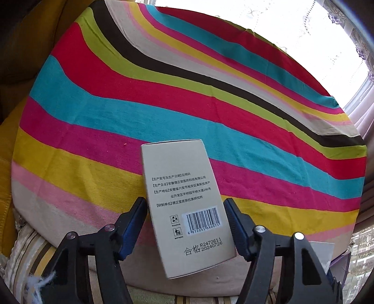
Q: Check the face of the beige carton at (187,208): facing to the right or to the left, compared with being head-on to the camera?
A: right
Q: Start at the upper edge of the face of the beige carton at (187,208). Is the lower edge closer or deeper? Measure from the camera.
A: closer
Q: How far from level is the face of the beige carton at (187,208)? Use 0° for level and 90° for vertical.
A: 4 degrees
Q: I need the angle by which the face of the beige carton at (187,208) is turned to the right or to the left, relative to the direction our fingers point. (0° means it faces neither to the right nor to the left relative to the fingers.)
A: 10 degrees right
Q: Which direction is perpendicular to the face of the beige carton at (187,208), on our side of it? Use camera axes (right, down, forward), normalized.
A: (0.16, -0.52, -0.84)
